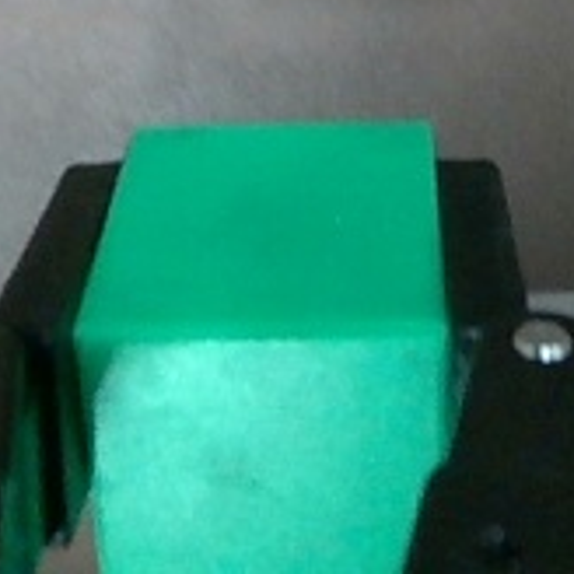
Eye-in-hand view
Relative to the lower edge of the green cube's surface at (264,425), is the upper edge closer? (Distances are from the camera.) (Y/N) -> Y
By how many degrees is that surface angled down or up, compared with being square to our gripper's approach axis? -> 6 degrees down.
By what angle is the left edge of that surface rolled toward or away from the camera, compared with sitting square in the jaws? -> 2 degrees away.
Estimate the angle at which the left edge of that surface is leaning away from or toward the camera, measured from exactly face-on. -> 6 degrees away.
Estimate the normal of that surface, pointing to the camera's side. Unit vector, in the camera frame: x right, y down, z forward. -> x=-0.07, y=0.57, z=-0.82
